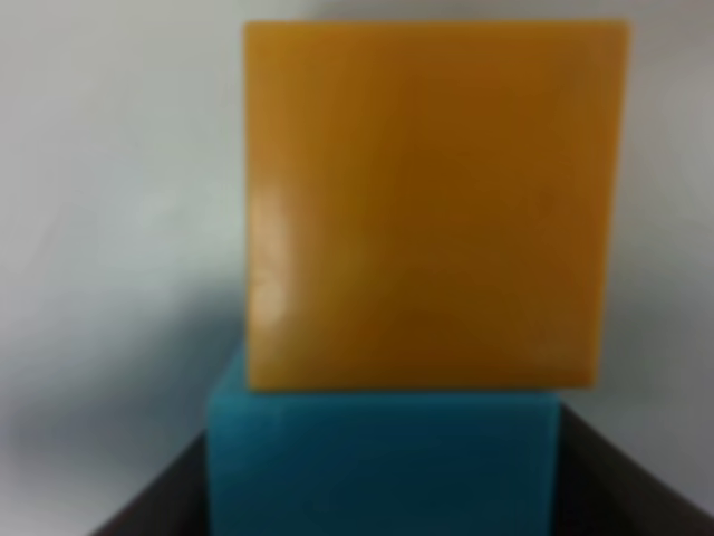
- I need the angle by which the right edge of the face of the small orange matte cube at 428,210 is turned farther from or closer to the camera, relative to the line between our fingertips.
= 0°
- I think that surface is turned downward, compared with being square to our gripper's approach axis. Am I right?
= No
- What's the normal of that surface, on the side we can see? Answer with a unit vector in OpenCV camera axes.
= (0.01, 0.18, -0.98)
